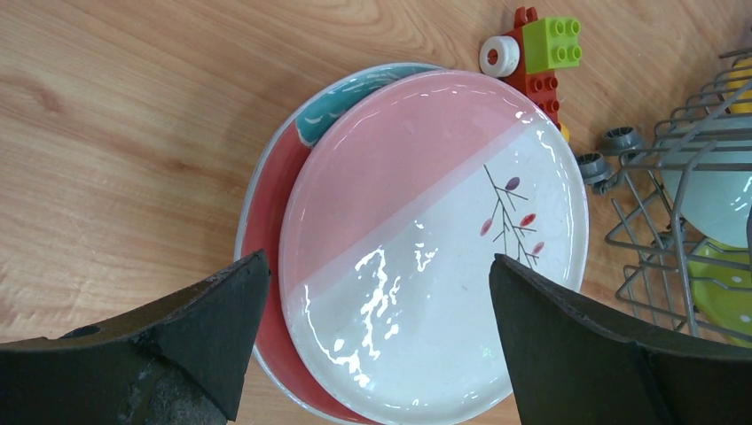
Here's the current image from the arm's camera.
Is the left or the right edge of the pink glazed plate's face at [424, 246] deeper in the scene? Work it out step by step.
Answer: Normal (right, down, forward): [0.39, 0.08, -0.92]
Result: Right.
